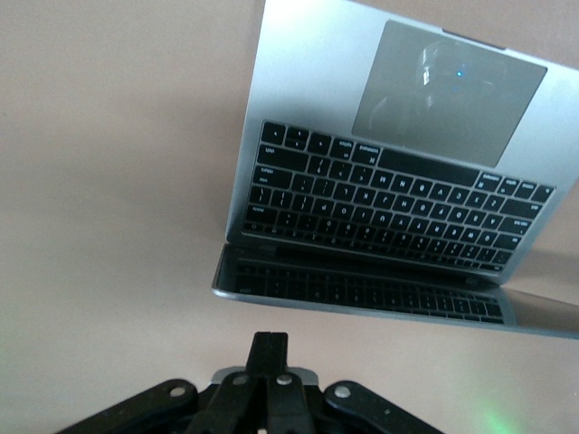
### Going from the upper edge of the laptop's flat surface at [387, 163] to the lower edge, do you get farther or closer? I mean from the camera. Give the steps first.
Normal (right, down, forward): (0.07, 0.48, -0.88)
Result: Farther

